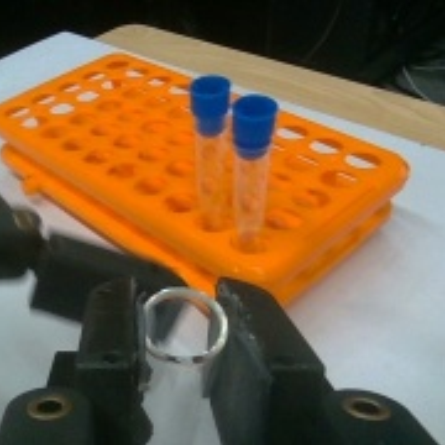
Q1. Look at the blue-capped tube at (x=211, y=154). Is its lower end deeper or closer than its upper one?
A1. deeper

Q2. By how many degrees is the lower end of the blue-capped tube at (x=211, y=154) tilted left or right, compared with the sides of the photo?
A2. 2° right

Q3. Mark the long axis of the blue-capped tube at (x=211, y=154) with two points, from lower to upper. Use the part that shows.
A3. (x=214, y=229) and (x=208, y=75)

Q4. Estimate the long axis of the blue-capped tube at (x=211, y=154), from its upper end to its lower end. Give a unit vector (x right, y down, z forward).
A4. (0.03, 0.74, 0.67)

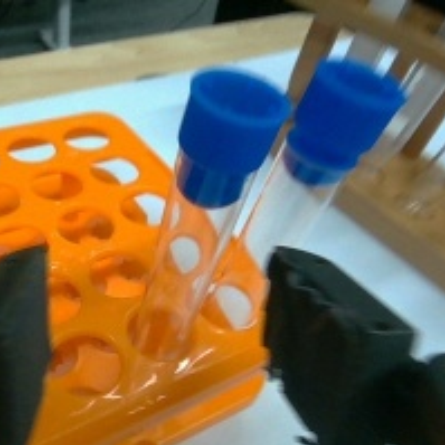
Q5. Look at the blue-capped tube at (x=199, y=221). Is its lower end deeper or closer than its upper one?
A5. deeper

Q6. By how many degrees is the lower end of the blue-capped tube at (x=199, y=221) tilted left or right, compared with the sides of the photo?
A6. 17° left

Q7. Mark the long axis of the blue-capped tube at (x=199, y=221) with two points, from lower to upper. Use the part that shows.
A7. (x=156, y=360) and (x=244, y=72)

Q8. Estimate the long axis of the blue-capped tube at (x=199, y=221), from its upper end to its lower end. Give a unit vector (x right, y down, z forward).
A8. (-0.24, 0.72, 0.65)

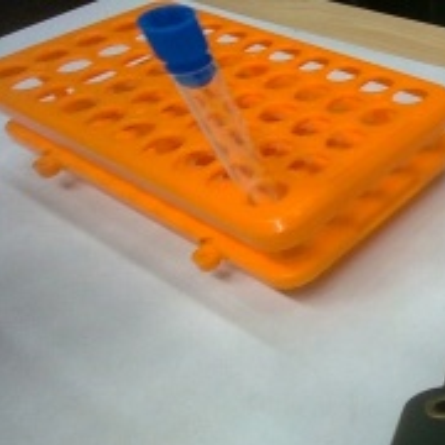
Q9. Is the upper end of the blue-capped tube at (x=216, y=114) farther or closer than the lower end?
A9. closer

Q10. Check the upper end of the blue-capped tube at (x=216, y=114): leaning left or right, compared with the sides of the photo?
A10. left

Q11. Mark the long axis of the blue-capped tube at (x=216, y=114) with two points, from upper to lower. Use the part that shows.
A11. (x=159, y=6) and (x=263, y=204)

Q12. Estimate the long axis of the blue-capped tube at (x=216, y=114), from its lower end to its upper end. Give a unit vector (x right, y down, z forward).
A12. (-0.36, -0.67, -0.65)

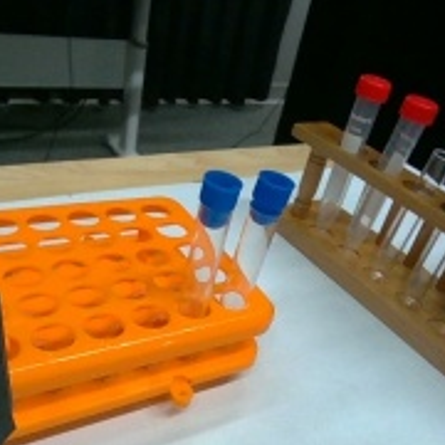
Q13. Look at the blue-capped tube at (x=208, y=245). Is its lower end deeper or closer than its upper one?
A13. deeper

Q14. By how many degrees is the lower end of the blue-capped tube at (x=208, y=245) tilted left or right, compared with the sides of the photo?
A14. 13° left

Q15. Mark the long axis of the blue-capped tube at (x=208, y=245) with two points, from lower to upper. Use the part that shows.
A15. (x=191, y=317) and (x=225, y=172)

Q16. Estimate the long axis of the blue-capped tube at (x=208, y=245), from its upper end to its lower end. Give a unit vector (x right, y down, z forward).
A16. (-0.20, 0.82, 0.54)

